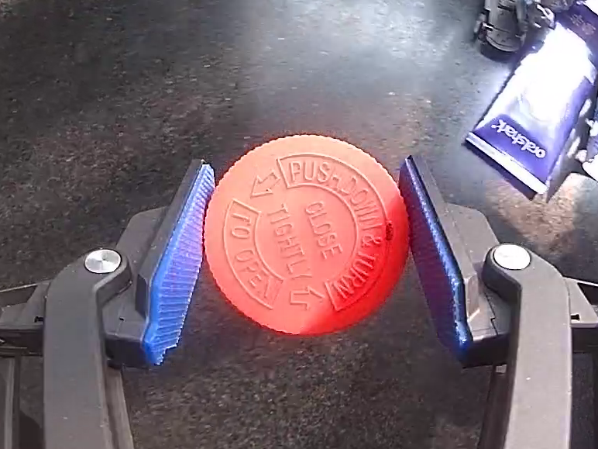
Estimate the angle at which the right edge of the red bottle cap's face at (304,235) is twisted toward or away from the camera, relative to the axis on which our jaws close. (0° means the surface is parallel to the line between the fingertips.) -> Toward by 3 degrees
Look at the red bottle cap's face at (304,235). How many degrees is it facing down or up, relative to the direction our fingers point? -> Up by 38 degrees
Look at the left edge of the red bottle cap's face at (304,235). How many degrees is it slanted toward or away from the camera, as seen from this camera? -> Away by 1 degree
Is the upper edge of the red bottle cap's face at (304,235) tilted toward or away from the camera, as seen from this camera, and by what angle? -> 0 degrees
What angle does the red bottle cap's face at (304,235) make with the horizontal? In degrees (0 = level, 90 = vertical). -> 12 degrees
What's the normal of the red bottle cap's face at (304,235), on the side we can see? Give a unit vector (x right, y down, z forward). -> (-0.04, -0.03, -1.00)
